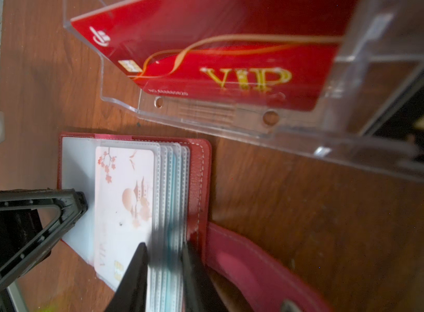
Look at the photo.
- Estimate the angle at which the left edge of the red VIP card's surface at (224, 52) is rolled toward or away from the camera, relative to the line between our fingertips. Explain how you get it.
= Normal (right, down, forward): [-0.31, 0.94, -0.14]
Line between the fingertips: [0.96, -0.01, 0.27]
Result: away by 20 degrees
